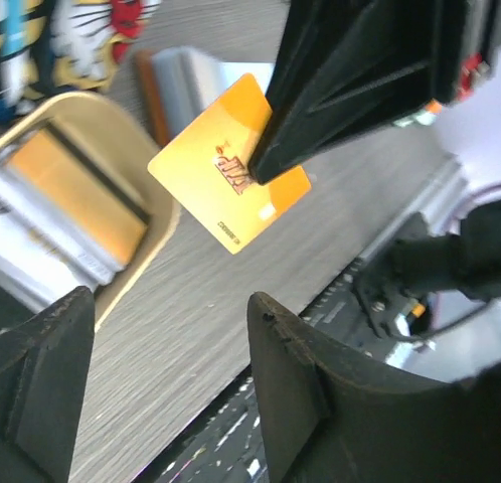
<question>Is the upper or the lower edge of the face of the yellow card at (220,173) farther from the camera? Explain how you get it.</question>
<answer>Normal (right, down, forward): (0.52, 0.59, -0.61)
Result: Lower</answer>
